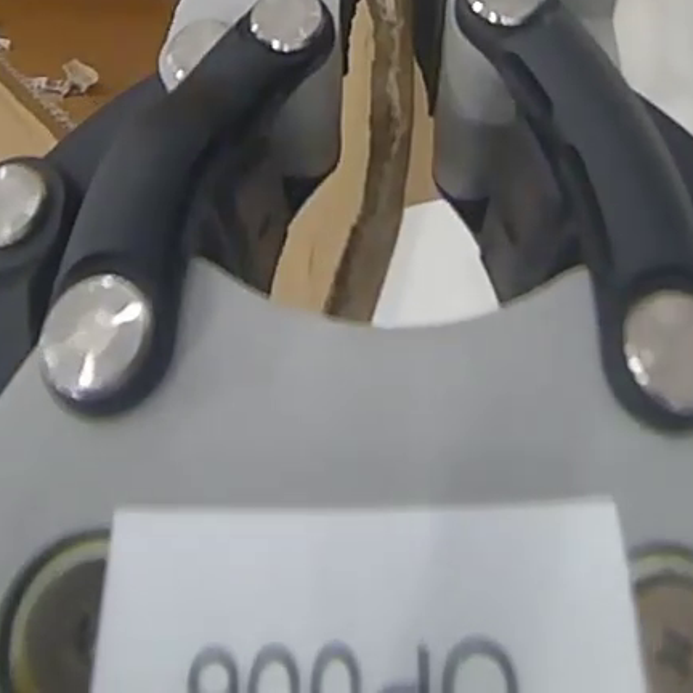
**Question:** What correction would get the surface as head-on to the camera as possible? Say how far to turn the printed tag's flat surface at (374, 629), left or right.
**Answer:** turn it 2° right

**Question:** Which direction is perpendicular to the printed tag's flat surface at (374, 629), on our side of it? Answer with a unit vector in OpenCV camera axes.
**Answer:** [-0.06, -0.36, -0.93]

